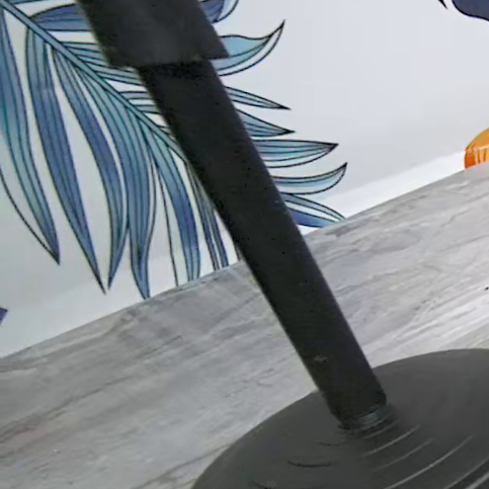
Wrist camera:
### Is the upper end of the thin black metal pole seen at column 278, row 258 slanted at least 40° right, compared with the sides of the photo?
Nope.

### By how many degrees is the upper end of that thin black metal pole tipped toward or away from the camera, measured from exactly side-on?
Toward the camera by 11°.

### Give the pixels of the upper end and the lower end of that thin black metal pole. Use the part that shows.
column 172, row 63 and column 367, row 420

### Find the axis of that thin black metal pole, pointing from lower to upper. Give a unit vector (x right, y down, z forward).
(-0.35, -0.92, -0.17)

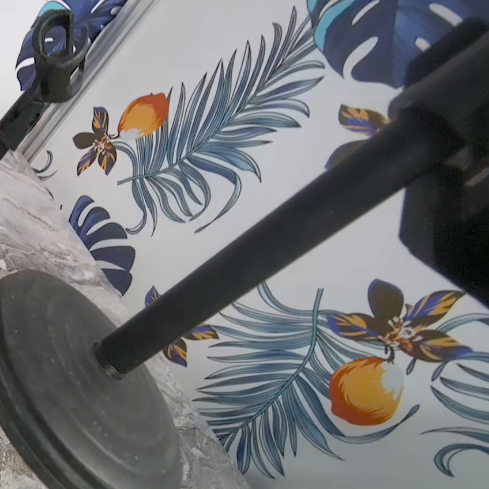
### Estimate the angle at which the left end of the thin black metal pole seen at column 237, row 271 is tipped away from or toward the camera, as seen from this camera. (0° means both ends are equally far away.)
Away from the camera by 2°.

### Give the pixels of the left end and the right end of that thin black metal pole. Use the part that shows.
column 103, row 365 and column 444, row 124

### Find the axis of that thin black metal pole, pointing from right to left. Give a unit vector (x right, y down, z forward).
(-0.78, 0.62, -0.01)

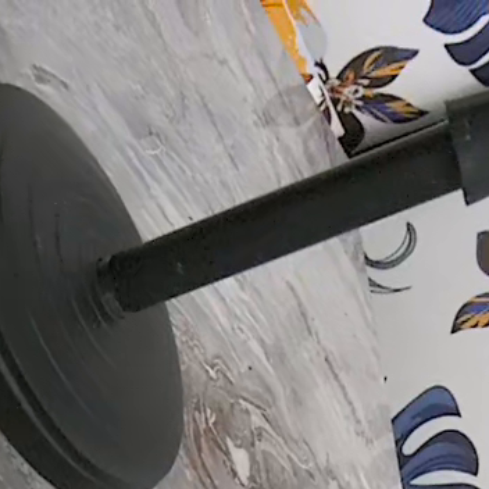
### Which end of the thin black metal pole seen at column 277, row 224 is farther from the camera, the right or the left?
The left end.

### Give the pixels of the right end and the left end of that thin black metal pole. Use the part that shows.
column 457, row 153 and column 102, row 292

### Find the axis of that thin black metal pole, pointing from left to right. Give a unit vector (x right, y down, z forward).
(0.92, -0.32, -0.21)

